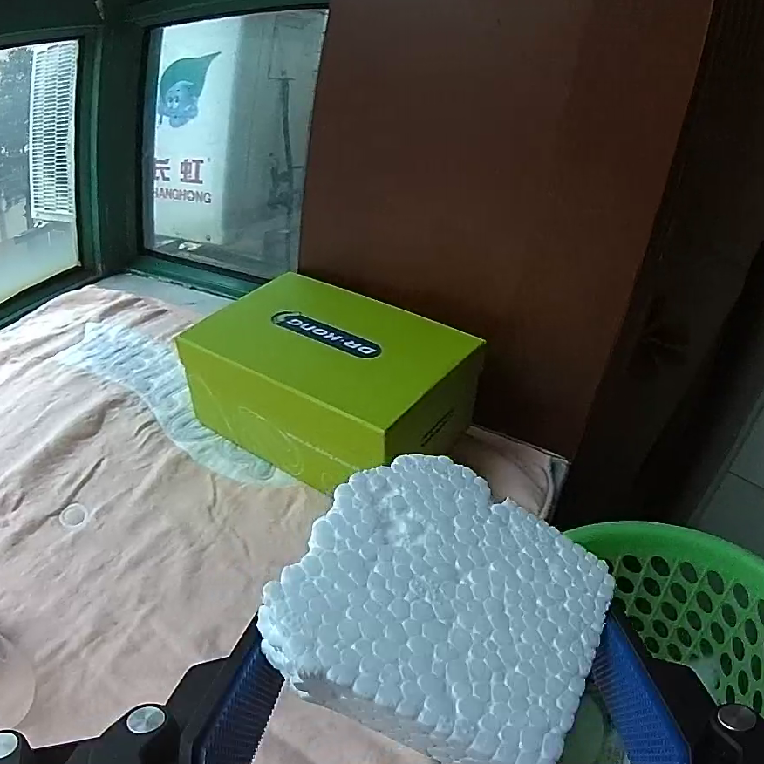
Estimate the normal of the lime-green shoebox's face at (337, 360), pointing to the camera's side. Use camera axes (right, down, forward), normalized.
[0.02, -0.81, -0.59]
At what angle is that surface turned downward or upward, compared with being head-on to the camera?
Up by 56 deg.
